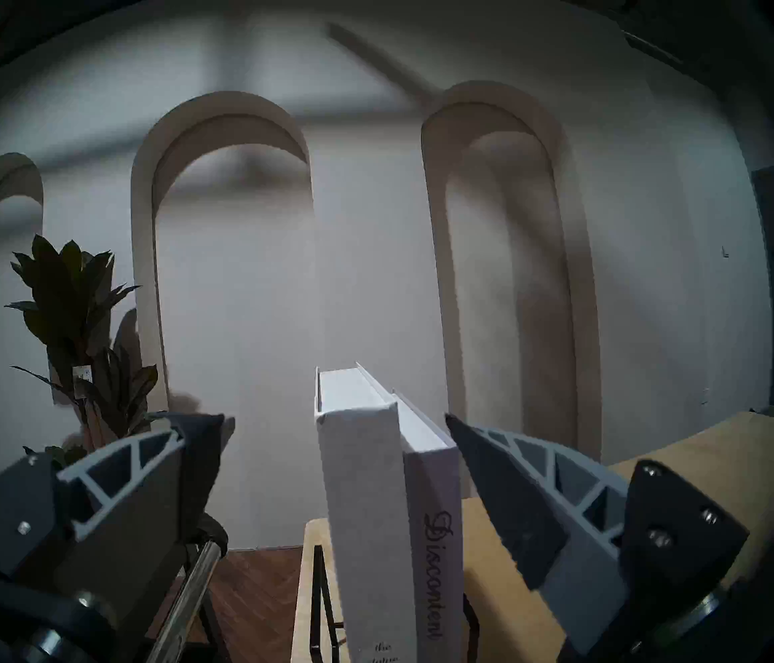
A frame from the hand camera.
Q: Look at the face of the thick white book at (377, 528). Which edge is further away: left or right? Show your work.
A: Normal (right, down, forward): [0.24, 0.03, -0.97]
Result: Right
